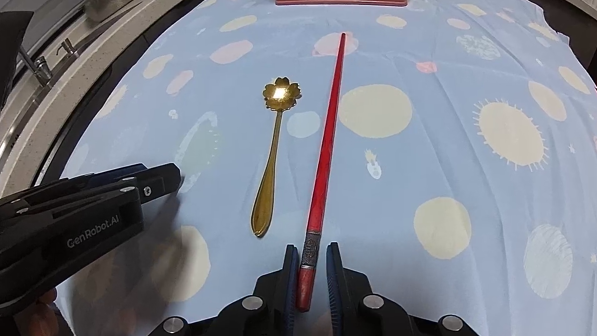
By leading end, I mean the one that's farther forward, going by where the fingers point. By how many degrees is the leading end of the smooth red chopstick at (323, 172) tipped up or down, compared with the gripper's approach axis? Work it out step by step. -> Ends: upper (343, 33); lower (301, 311)
Axis, lower to upper (right, down, forward): [0.18, -0.83, 0.53]
Fingers: [0.05, -0.17, 0.98]
Result: 47° up.
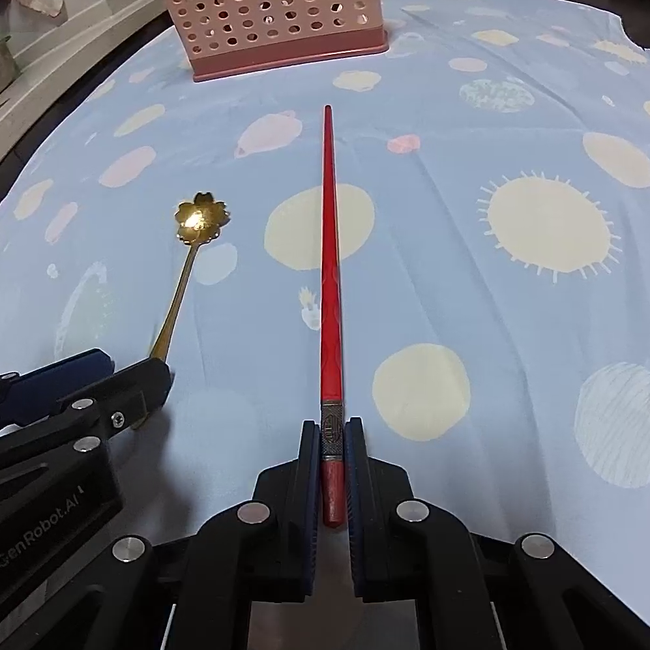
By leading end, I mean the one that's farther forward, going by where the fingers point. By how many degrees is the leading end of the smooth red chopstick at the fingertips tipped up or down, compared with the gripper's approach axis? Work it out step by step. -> Ends: upper (328, 105); lower (334, 529)
Axis, lower to upper (right, down, forward): [0.00, -0.84, 0.54]
Fingers: [0.02, -0.23, 0.97]
Result: 44° up.
